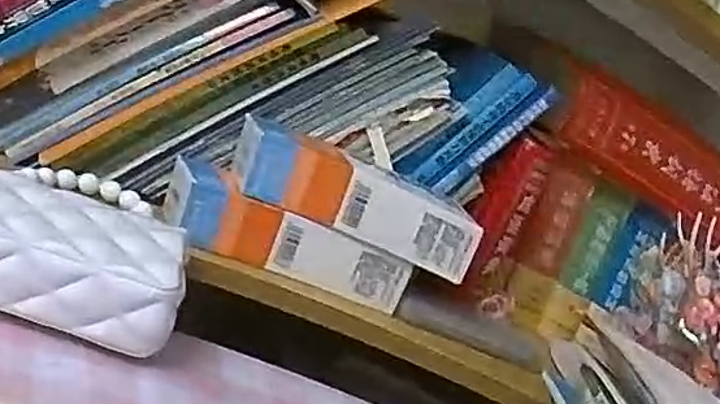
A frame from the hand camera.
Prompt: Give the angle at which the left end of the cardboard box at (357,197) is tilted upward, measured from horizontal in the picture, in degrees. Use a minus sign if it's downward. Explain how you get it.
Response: Ends: left (236,148); right (474,254)
Result: 24

